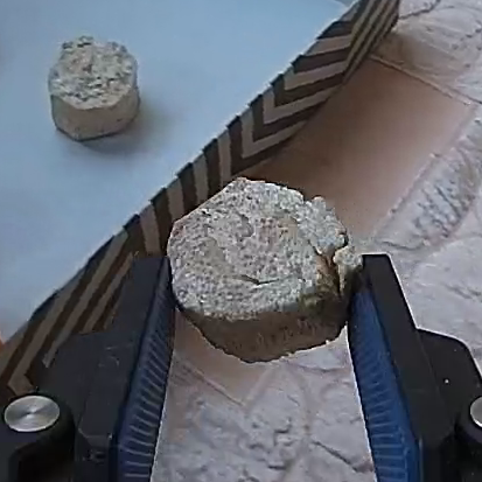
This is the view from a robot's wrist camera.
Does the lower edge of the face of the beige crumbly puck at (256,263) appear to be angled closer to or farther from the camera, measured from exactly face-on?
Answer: closer
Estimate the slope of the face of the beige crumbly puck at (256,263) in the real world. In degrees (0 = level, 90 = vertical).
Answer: 10 degrees
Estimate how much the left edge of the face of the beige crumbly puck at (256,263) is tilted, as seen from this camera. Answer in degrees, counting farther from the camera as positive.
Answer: 10
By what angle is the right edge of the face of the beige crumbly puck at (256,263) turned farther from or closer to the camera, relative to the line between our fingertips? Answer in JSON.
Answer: {"direction": "closer", "degrees": 10}
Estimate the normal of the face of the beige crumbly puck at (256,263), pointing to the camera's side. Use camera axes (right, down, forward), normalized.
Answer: x=-0.17, y=-0.52, z=-0.84
